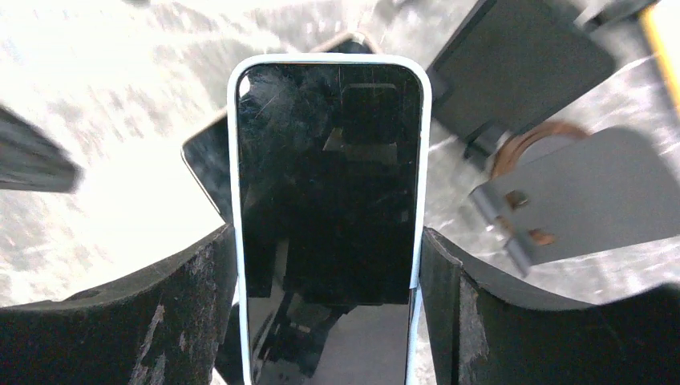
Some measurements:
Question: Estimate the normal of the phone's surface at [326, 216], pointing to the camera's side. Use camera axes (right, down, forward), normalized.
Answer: [-0.04, 0.20, -0.98]

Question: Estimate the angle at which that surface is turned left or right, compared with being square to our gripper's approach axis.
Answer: left by 1°

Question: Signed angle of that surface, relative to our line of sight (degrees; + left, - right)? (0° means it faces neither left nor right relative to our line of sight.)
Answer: 5

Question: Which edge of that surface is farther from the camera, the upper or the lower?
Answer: the lower edge

